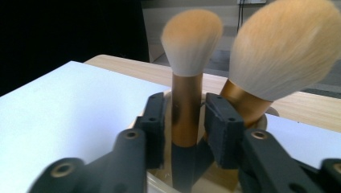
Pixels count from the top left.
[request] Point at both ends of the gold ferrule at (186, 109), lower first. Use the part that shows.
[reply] (183, 146) and (188, 73)
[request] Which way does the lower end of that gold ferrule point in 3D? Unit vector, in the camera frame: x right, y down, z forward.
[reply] x=-0.05, y=0.98, z=0.20
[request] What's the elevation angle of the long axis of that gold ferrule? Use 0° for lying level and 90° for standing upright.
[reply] 62 deg
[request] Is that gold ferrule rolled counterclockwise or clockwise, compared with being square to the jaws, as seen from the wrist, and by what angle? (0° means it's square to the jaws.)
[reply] 2 deg clockwise
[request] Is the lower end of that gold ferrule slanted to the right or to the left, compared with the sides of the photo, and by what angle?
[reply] 4 deg to the left
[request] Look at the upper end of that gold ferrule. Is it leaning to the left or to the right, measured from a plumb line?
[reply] to the right
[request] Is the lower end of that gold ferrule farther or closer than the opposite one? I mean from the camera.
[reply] farther
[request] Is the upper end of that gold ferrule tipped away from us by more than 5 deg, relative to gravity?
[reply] yes
